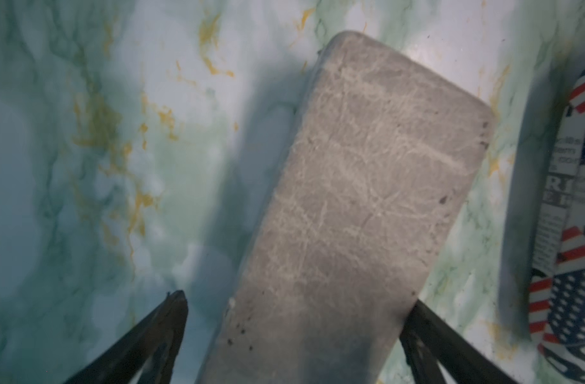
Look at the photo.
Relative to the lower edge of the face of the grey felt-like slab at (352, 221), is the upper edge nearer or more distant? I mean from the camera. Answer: nearer
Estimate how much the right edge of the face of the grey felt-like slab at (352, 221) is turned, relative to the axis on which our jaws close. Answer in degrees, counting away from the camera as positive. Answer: 1
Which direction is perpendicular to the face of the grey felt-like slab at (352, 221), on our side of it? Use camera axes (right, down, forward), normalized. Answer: [0.04, 0.16, -0.99]
